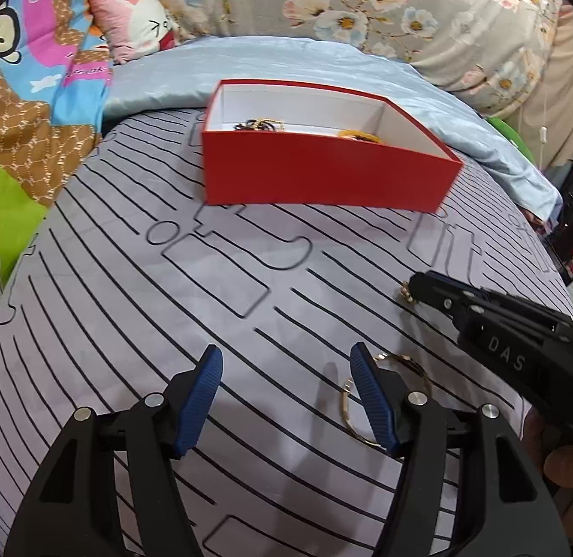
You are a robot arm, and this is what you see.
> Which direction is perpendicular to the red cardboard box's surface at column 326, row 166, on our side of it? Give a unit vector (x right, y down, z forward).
[0.12, 0.84, -0.53]
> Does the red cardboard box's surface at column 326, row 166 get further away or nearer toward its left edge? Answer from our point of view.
Nearer
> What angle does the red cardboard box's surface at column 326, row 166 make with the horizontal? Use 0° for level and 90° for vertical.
90°
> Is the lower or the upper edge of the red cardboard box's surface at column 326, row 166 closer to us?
The upper edge
